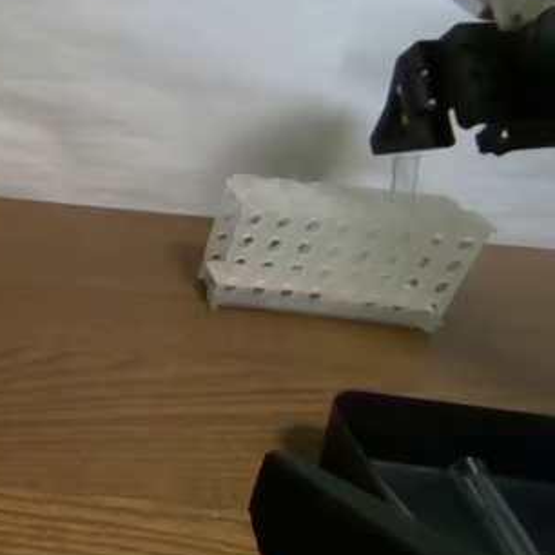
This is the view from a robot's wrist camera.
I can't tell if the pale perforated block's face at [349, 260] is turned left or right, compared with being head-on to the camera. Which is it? right
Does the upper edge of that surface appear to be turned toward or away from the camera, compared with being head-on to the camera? toward
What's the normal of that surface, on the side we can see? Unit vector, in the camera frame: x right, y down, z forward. (0.28, 0.47, -0.84)
